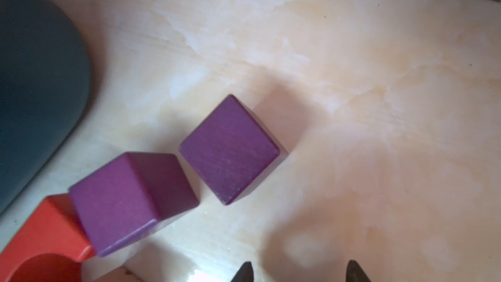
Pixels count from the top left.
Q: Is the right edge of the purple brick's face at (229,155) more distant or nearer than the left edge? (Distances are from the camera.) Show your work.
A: Normal (right, down, forward): [-0.26, -0.08, -0.96]
Result: nearer
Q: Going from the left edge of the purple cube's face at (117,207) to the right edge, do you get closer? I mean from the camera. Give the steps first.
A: Normal (right, down, forward): [-0.28, -0.11, -0.95]
Result: yep
